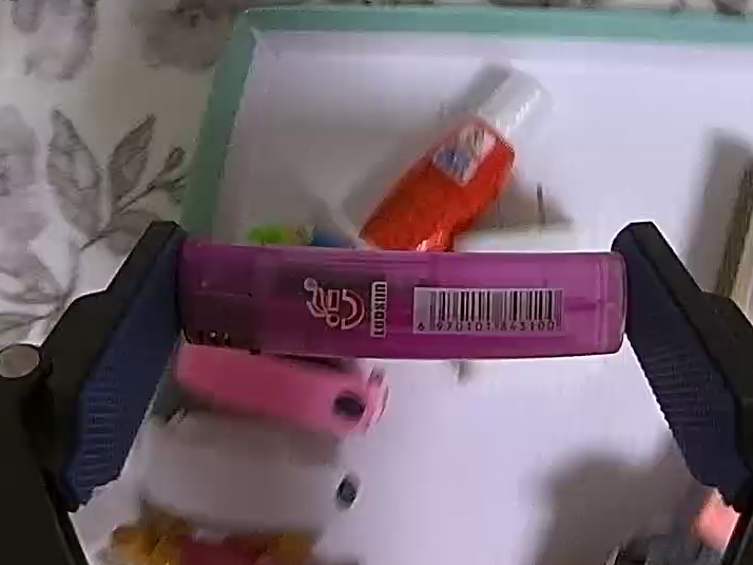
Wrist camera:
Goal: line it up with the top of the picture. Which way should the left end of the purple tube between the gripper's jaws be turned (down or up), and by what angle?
Turn it 1 degree down
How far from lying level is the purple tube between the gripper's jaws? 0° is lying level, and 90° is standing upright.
7 degrees
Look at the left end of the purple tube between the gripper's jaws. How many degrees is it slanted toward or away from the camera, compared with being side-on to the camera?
1 degree away
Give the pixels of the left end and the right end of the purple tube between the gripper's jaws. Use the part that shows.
column 177, row 293 and column 625, row 301
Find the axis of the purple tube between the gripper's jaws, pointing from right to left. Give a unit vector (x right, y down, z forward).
x=-1.00, y=-0.03, z=0.06
